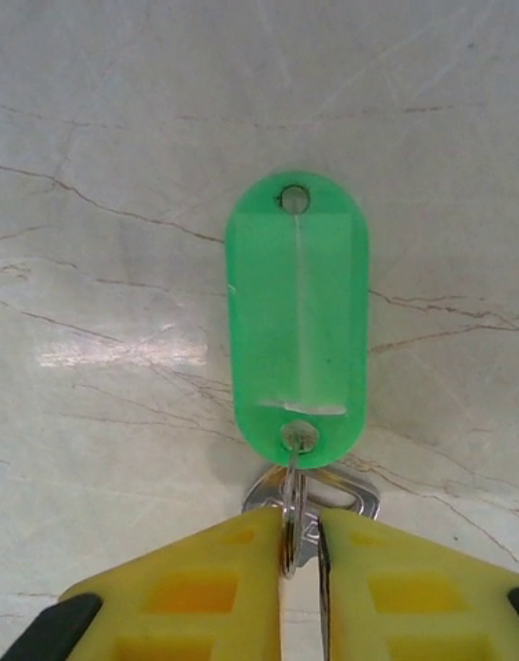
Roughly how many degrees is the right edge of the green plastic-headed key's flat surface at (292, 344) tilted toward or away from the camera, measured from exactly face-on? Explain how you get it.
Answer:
Normal (right, down, forward): x=-0.11, y=0.32, z=-0.94
Result: 3 degrees toward
